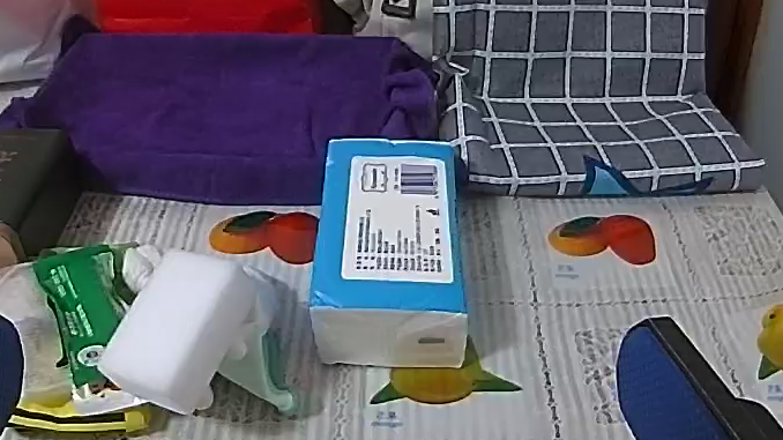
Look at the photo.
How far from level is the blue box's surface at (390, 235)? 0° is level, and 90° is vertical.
1 degree
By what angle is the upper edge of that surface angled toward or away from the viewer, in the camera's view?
46 degrees away
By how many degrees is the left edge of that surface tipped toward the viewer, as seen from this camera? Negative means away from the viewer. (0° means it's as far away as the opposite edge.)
2
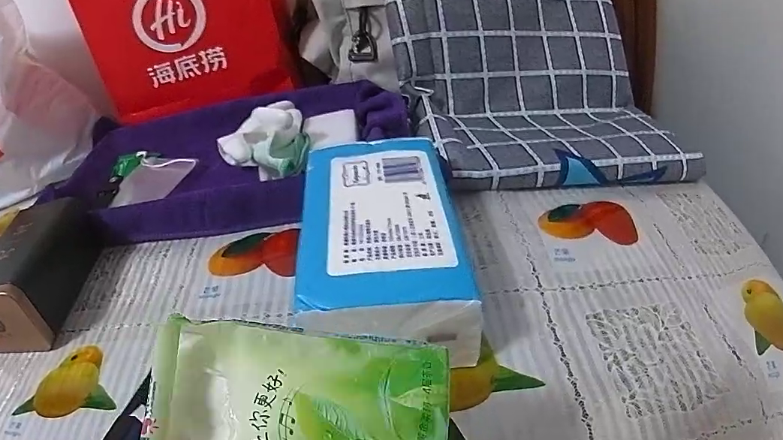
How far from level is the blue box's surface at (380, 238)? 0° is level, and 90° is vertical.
2 degrees
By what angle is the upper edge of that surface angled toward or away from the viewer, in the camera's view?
50 degrees away
